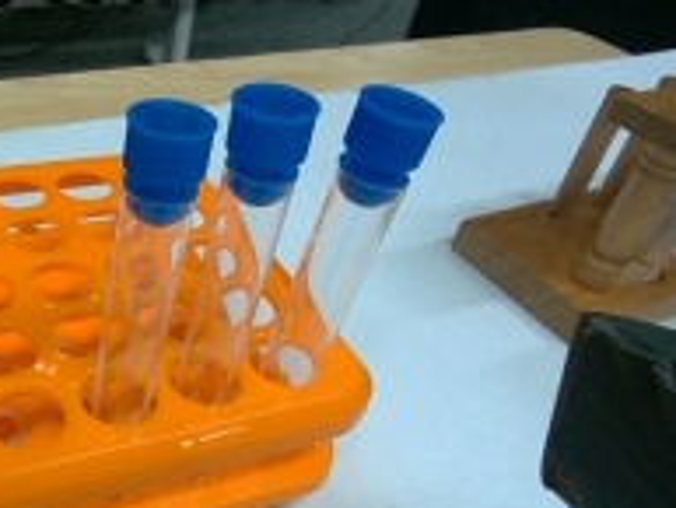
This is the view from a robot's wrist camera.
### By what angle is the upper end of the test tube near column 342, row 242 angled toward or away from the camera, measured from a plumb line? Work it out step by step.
Ends: upper column 407, row 91; lower column 282, row 382
Axis, lower to upper (right, down, forward): (0.31, -0.76, -0.57)
Up: (0.26, -0.80, -0.55)
Result: 2° toward

